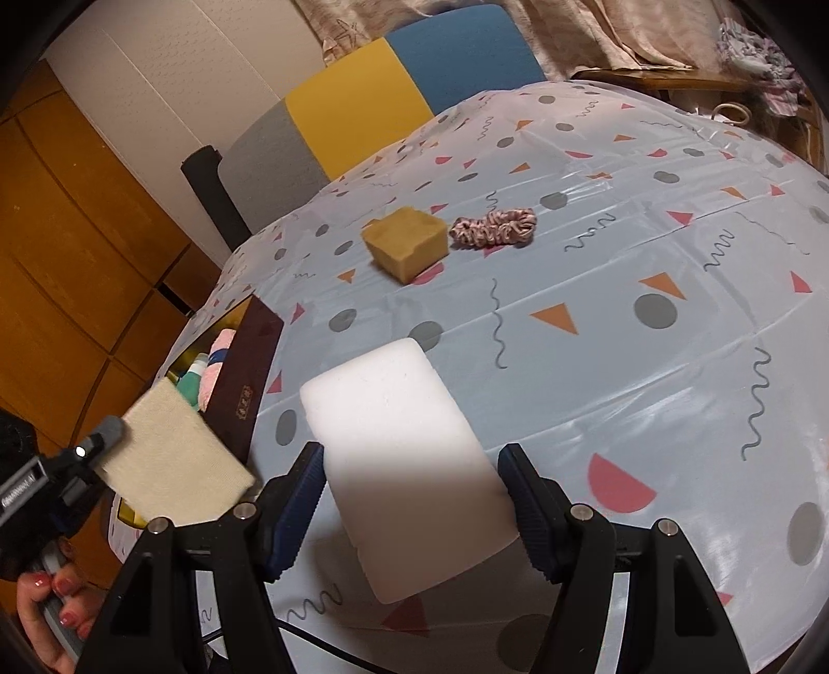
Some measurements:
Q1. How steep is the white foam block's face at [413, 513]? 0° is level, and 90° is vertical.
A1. 24°

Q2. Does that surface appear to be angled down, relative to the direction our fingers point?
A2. no

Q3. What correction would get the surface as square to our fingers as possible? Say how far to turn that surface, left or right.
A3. turn it 7° right

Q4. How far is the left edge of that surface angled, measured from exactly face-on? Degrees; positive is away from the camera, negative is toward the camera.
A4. 5

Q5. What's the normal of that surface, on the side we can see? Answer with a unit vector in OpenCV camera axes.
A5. (-0.08, -0.53, -0.84)

